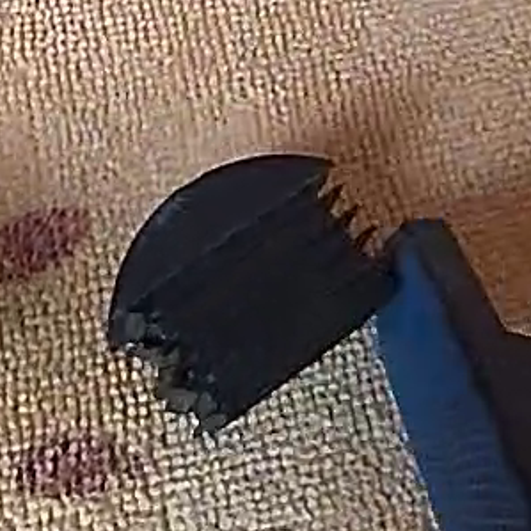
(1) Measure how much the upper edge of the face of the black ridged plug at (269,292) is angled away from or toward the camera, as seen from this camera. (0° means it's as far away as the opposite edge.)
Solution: 4° toward
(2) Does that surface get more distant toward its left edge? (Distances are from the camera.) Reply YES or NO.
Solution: NO
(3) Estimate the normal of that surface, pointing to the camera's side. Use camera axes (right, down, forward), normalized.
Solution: [0.25, 0.04, -0.97]
